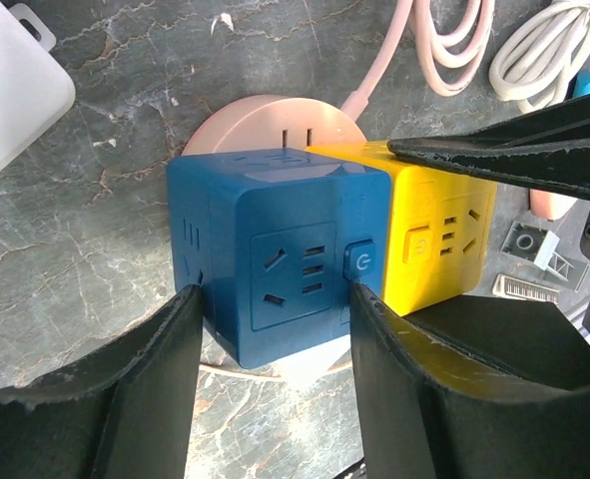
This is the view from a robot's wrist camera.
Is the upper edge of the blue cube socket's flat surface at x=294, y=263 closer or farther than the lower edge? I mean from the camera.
Closer.
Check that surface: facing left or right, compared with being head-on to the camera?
Right.
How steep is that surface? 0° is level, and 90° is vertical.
4 degrees.
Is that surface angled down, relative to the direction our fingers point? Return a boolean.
False
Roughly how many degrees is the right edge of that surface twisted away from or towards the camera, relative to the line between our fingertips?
Away by 31 degrees.
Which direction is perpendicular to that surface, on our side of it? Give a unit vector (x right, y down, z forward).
(0.55, 0.27, -0.79)
